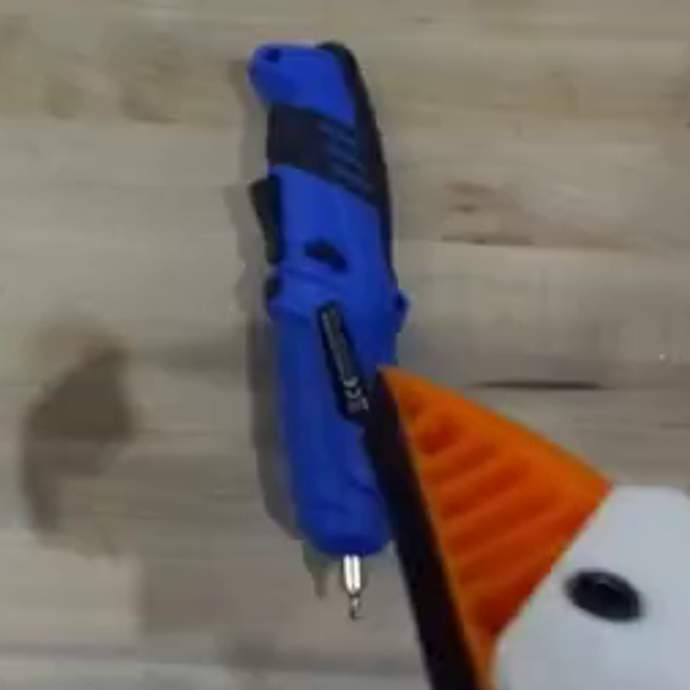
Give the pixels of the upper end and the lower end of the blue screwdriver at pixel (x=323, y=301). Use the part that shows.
(x=324, y=40) and (x=321, y=562)
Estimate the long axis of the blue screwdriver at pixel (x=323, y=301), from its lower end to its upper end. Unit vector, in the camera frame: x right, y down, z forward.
x=0.01, y=-0.99, z=0.11
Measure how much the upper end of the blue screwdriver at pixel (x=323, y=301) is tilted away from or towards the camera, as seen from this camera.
Away by 9°.
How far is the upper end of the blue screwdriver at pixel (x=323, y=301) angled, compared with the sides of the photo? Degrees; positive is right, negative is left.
0
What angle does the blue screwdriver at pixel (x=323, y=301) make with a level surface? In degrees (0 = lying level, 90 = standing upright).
2°.
